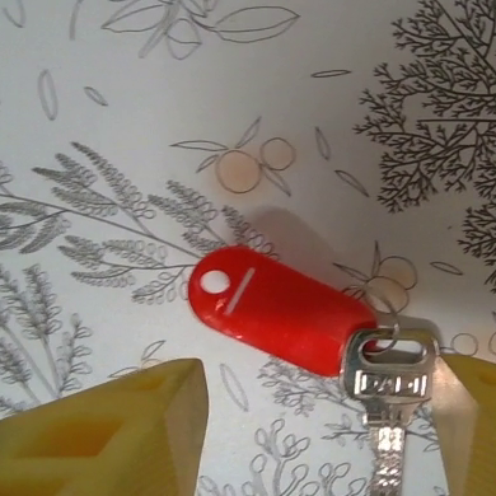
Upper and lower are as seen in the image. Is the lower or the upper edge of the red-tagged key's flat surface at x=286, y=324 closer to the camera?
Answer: upper
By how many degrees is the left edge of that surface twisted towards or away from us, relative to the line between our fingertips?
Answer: towards by 5 degrees
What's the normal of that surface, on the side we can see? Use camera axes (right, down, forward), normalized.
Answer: (-0.04, 0.32, -0.95)
